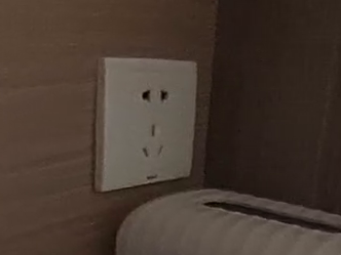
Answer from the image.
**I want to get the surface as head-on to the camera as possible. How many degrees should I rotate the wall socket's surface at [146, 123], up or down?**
turn it up by 4°

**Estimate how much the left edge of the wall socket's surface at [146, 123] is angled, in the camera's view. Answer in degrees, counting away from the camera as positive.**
-49

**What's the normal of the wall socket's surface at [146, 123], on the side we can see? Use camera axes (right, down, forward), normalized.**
x=0.78, y=0.06, z=-0.62

